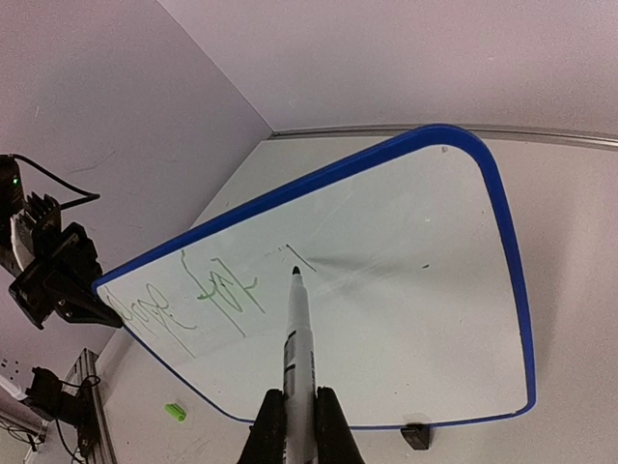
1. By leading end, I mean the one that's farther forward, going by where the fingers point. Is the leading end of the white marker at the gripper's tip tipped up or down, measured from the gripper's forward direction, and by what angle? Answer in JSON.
{"direction": "down", "degrees": 2}
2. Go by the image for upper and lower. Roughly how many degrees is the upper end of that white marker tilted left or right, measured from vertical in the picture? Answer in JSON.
{"direction": "left", "degrees": 1}
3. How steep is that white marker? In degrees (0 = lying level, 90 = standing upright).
16°.
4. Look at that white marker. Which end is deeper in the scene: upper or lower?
The upper end.
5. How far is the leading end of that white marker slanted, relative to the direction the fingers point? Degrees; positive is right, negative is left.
-1
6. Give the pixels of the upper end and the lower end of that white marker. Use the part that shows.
(298, 267) and (300, 463)
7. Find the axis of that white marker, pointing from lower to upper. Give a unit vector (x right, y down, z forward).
(-0.03, -0.41, 0.91)
